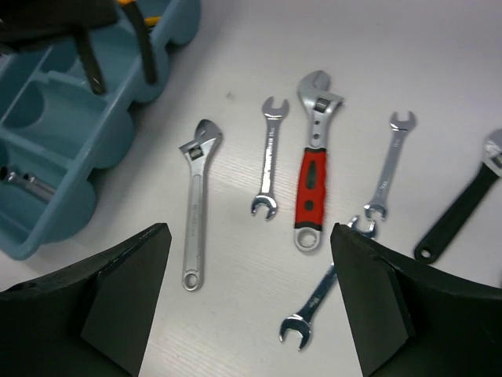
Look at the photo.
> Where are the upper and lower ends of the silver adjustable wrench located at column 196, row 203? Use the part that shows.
column 201, row 119 and column 192, row 291
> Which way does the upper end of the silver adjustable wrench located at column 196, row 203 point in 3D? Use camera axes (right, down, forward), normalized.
x=0.00, y=-0.95, z=0.31
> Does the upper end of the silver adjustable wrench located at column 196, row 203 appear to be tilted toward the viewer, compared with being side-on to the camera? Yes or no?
No.
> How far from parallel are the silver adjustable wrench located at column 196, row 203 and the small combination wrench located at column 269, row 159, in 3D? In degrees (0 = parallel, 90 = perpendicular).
7°.
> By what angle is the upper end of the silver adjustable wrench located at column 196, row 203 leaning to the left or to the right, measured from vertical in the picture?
3° right.
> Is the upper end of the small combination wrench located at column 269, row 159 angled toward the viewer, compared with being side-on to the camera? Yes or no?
No.
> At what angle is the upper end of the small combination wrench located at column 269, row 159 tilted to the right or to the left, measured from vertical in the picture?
6° right.
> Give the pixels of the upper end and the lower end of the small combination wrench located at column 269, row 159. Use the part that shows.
column 276, row 97 and column 262, row 219
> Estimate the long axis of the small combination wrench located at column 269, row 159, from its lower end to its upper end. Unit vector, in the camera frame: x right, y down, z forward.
x=0.12, y=-0.95, z=0.30
